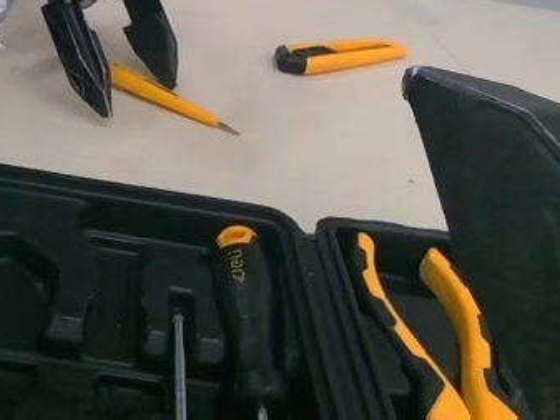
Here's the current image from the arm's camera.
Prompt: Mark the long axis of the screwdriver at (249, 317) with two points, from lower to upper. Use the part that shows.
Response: (263, 419) and (235, 225)

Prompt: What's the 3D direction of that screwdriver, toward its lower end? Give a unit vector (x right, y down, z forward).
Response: x=0.15, y=0.68, z=-0.72

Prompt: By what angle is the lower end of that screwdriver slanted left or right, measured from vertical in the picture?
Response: Right by 8°

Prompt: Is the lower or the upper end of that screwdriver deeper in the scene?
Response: Upper

